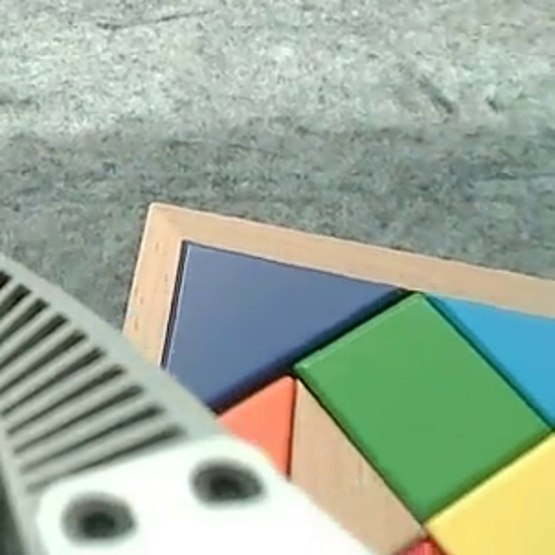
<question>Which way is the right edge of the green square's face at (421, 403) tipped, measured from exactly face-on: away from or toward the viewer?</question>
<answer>Away from the viewer</answer>
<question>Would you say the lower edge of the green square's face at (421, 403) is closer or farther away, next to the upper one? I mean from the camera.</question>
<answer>Closer</answer>
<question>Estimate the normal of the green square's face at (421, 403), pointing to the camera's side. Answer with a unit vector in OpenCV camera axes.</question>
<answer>x=0.19, y=-0.47, z=-0.86</answer>
